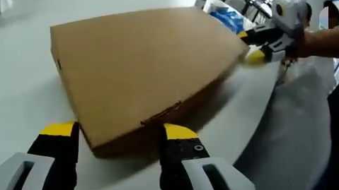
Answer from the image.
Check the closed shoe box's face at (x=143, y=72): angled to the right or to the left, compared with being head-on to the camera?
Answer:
right
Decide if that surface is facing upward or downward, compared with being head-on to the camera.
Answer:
up
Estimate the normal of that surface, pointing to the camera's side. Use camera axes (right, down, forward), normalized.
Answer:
[0.35, -0.52, -0.78]
